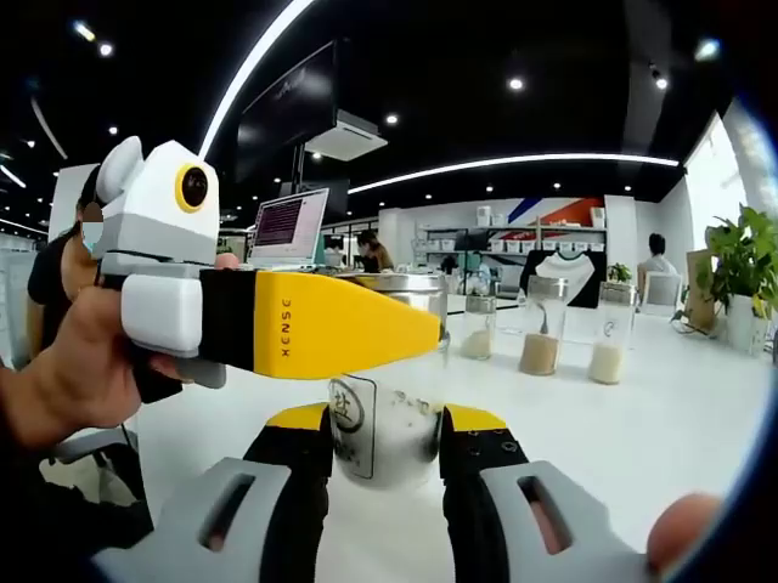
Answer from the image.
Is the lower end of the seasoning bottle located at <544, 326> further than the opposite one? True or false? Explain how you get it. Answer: Ends: lower <536, 375>; upper <548, 276>
Axis, upper to lower (right, down, forward): [-0.04, 1.00, 0.07]
Result: true
